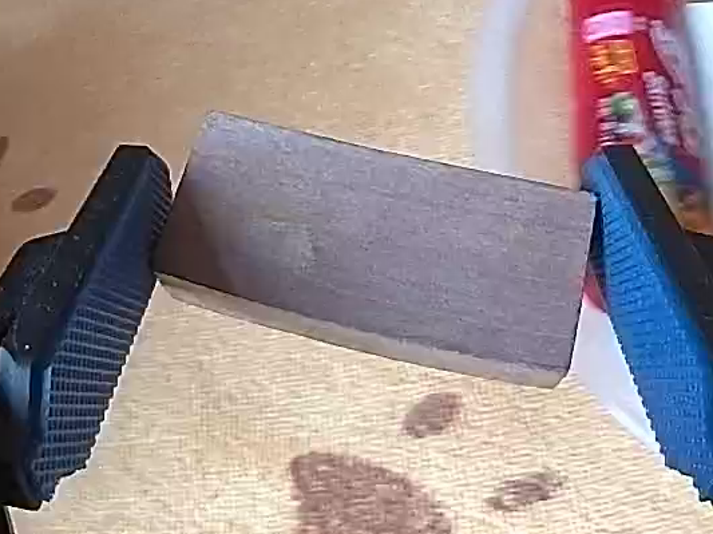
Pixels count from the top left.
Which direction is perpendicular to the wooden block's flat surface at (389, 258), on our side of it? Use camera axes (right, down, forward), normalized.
(-0.08, -0.24, -0.97)
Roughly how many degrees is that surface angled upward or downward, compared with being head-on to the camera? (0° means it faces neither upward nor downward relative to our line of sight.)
15° upward.
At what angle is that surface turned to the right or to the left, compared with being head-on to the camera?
3° to the left.
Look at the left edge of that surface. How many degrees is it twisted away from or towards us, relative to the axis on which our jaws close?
3° away from us.
